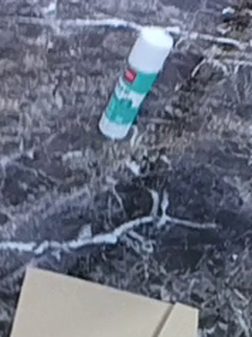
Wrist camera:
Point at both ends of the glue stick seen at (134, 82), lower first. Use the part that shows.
(110, 138) and (161, 27)
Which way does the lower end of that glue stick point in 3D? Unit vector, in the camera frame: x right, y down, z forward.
(-0.30, 0.67, 0.67)
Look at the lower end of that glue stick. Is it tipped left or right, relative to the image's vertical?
Left
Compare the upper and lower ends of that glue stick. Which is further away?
Lower
